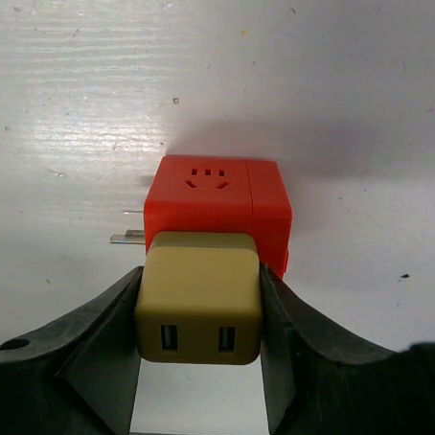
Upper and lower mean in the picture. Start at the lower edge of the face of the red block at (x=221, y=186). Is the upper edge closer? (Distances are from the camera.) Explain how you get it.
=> Normal (right, down, forward): x=0.06, y=-0.86, z=-0.50
Result: no
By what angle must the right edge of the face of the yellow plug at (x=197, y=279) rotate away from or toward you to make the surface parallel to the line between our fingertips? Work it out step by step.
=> Normal (right, down, forward): x=0.04, y=-0.77, z=-0.63
Line between the fingertips: x=1.00, y=0.00, z=0.00
Result: turn it toward me by 3°
